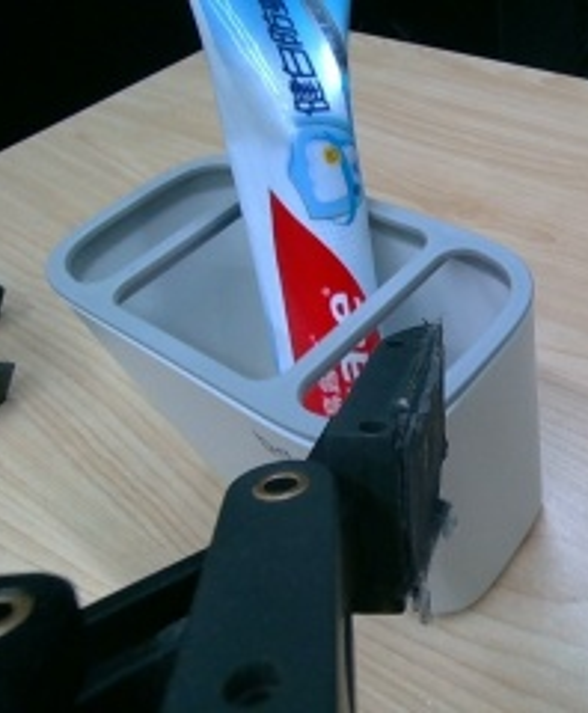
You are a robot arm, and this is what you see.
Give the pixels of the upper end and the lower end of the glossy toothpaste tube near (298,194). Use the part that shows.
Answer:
(267,0) and (324,363)
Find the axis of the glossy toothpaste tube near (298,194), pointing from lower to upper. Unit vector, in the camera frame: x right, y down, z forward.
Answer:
x=-0.16, y=-0.96, z=-0.24
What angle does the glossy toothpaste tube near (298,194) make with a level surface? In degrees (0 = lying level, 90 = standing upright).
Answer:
57 deg.
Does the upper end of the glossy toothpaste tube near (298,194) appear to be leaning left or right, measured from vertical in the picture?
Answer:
Left.
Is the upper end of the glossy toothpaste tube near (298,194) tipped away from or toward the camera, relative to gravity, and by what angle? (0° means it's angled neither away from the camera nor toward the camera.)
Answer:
Away from the camera by 30 deg.
